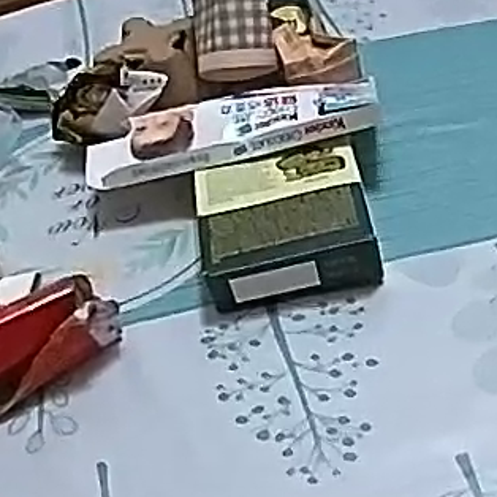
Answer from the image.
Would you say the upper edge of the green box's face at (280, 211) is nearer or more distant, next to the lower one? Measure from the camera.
More distant.

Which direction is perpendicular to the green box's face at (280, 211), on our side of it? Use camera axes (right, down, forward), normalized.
x=-0.21, y=-0.72, z=-0.66

